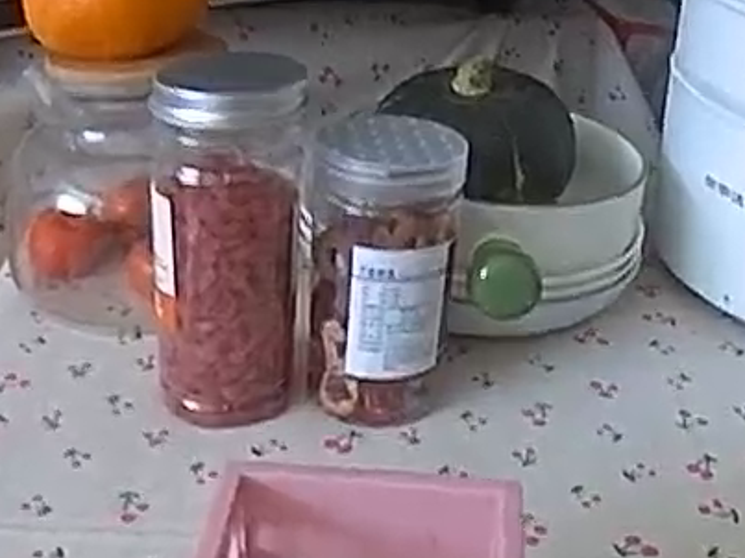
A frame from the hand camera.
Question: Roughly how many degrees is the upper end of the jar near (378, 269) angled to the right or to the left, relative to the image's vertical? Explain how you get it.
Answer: Ends: upper (387, 114); lower (370, 425)
Result: Right by 3 deg.

